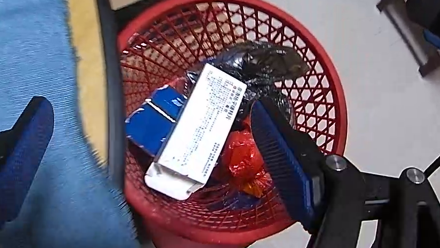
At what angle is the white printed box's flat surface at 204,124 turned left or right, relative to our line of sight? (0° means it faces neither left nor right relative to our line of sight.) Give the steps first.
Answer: Normal (right, down, forward): x=0.39, y=-0.13, z=-0.91
Result: 20° right
